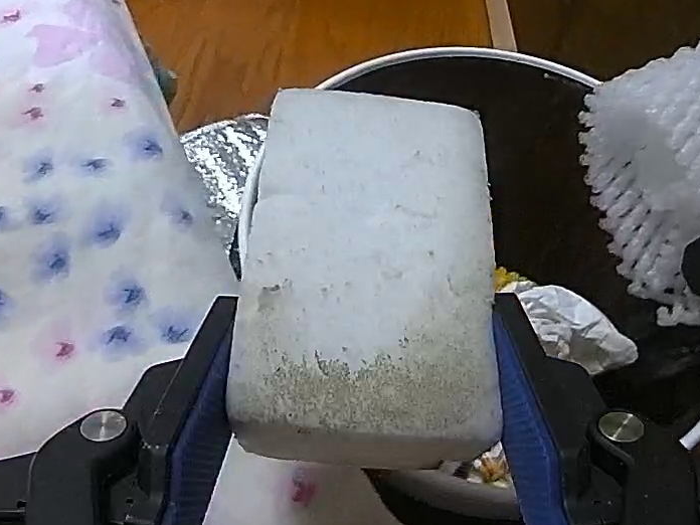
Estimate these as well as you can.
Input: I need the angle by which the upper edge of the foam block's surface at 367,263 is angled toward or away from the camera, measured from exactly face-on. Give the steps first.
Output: Normal (right, down, forward): x=0.08, y=-0.51, z=-0.85
Result: Away by 31°
